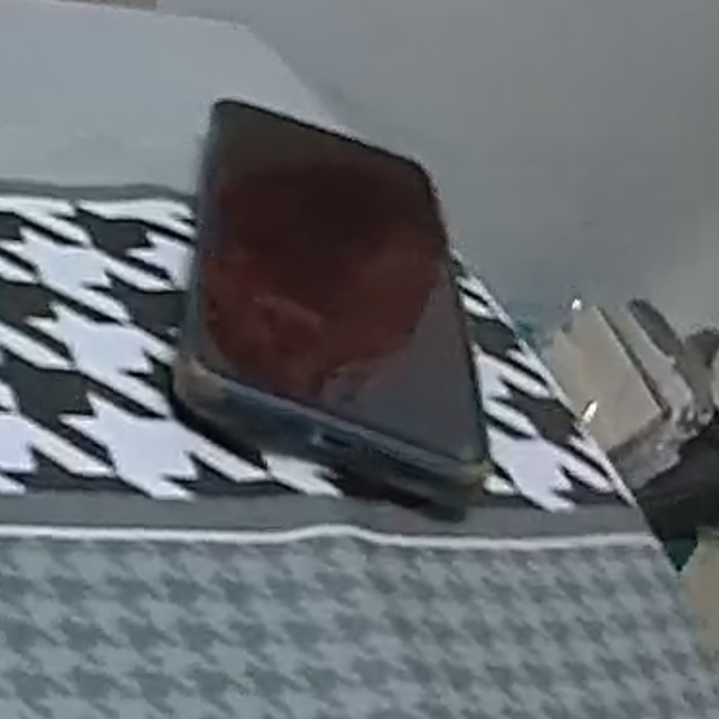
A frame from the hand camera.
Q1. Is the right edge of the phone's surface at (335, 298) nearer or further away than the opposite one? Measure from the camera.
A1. Further away

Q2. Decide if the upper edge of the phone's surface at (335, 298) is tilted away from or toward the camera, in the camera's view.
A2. Away

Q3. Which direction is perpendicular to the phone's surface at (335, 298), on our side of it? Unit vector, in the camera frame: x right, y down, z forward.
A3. (0.36, -0.78, -0.51)

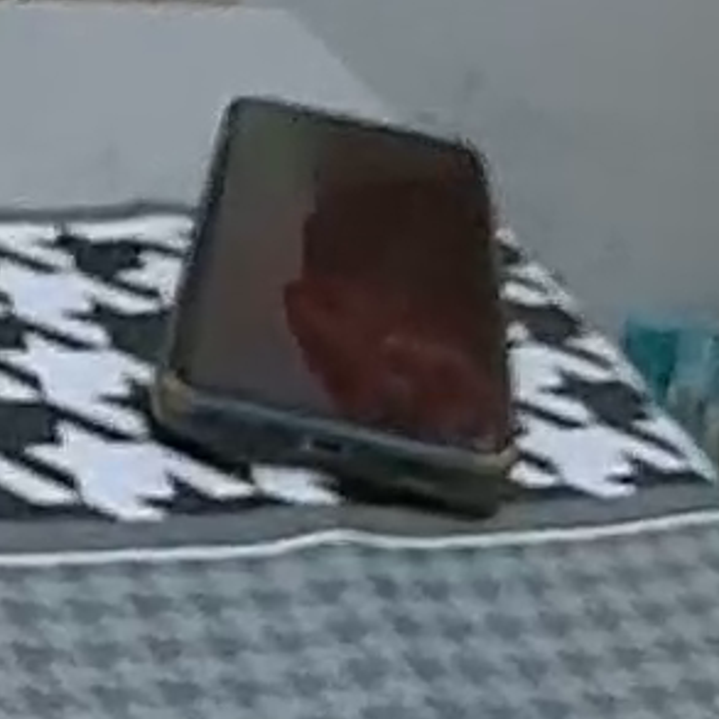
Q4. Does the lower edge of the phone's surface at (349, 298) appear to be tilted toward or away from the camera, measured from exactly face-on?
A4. Toward

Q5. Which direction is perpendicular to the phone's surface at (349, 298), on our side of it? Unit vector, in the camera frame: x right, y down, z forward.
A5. (0.21, -0.83, -0.52)

